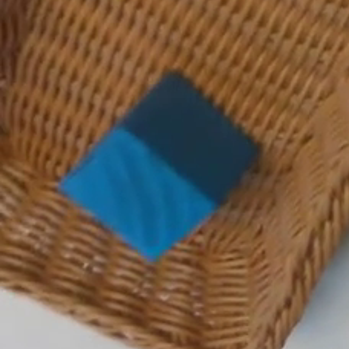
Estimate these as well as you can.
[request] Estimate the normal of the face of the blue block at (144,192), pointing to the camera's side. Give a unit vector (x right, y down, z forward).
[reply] (-0.40, 0.54, -0.74)
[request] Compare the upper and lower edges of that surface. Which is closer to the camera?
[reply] Upper.
